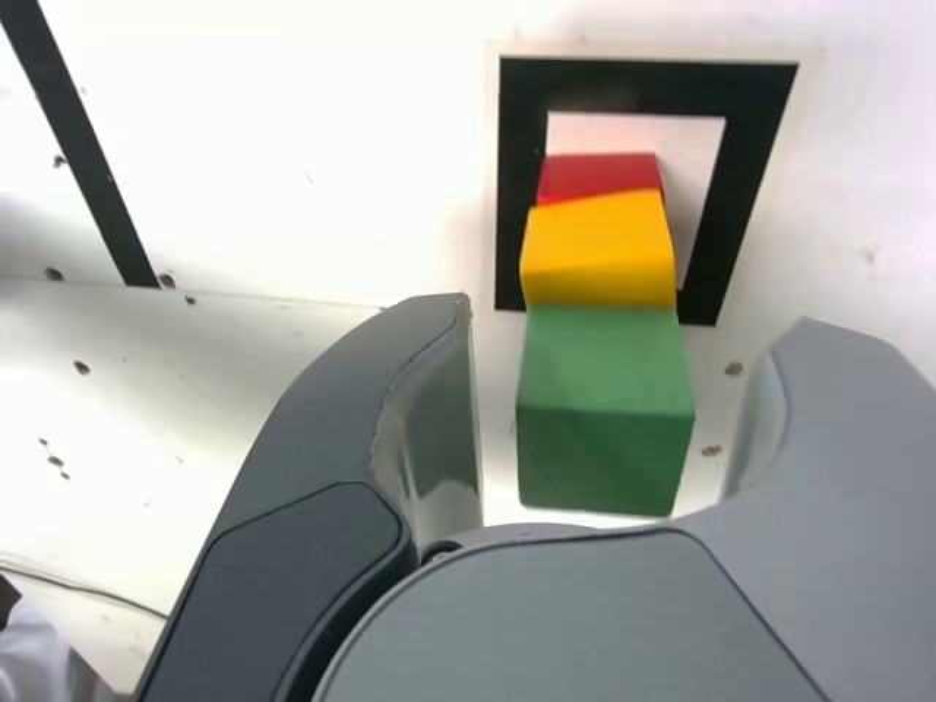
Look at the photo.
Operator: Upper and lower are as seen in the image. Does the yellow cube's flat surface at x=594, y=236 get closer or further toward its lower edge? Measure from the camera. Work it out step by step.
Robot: Normal (right, down, forward): x=-0.18, y=-0.77, z=-0.62
Result: closer
